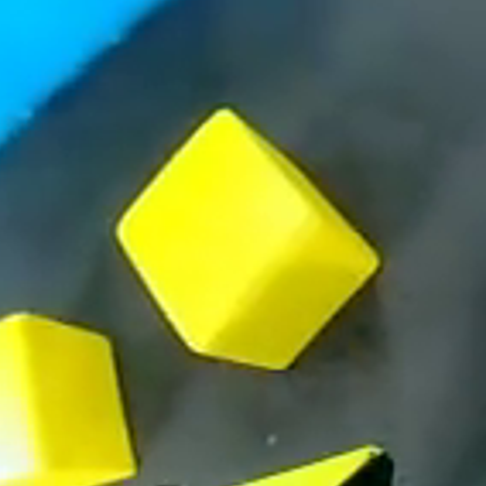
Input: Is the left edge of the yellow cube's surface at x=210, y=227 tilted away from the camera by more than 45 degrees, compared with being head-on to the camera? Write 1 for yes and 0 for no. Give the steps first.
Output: Normal (right, down, forward): (-0.51, -0.21, -0.83)
Result: 0
